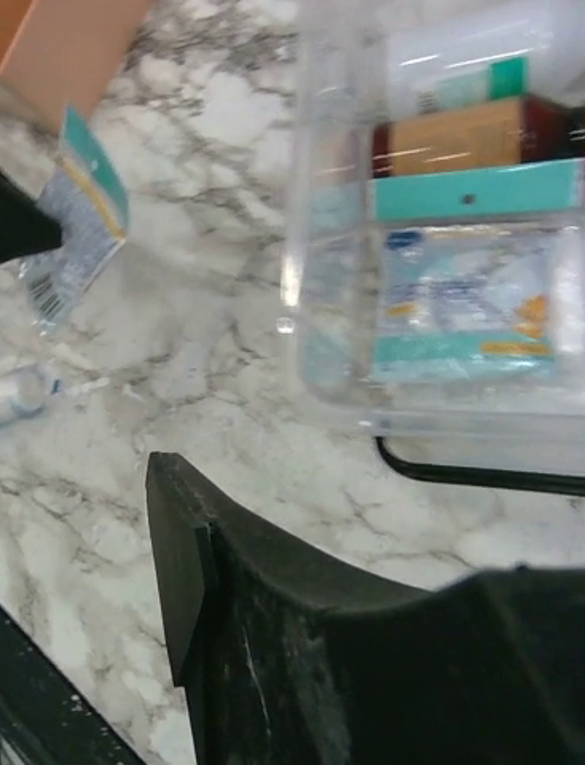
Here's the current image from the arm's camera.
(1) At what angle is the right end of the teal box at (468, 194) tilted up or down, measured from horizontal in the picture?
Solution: 5 degrees up
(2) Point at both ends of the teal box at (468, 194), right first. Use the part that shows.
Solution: (583, 184) and (369, 202)
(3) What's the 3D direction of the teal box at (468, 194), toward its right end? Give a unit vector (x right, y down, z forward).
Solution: [0.96, 0.07, -0.26]
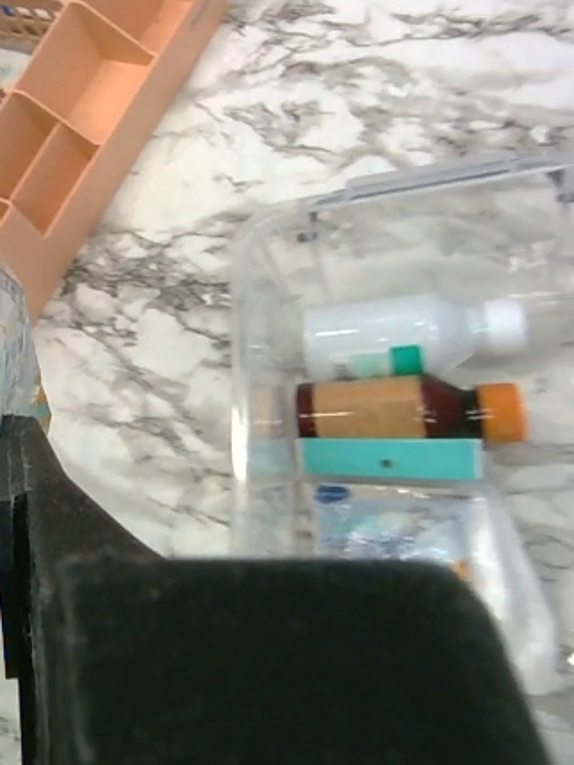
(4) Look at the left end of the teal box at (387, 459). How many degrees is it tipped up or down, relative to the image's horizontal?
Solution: 2 degrees up
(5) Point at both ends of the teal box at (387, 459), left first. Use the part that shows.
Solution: (300, 455) and (483, 463)
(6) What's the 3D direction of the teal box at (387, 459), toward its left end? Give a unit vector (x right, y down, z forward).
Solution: [-0.99, 0.02, 0.16]
